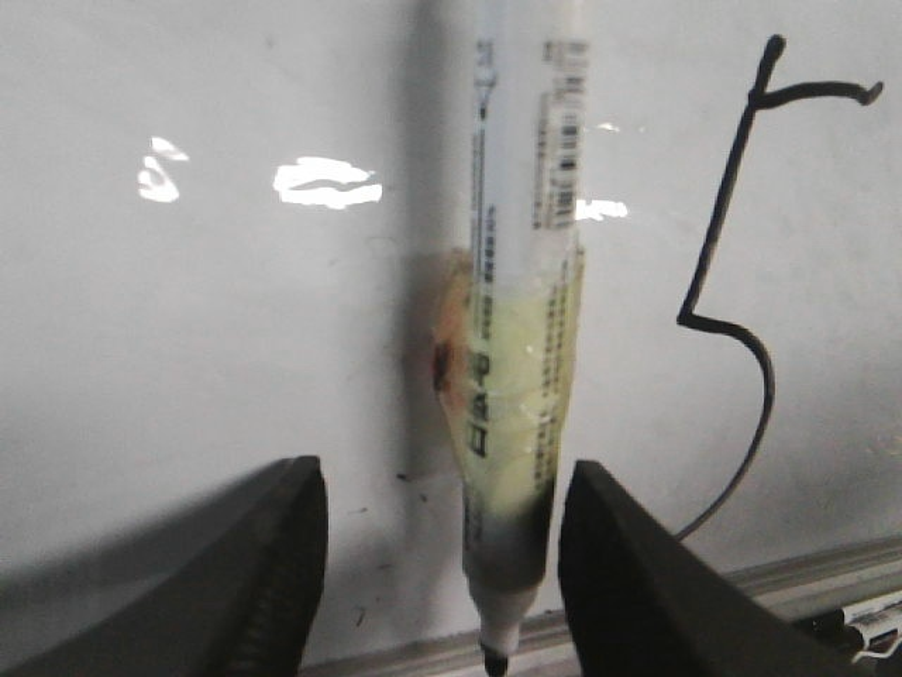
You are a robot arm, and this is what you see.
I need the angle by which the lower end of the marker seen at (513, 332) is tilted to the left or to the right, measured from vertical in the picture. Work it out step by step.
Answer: Ends: lower (496, 675); upper (531, 0)
Result: Left by 3 deg
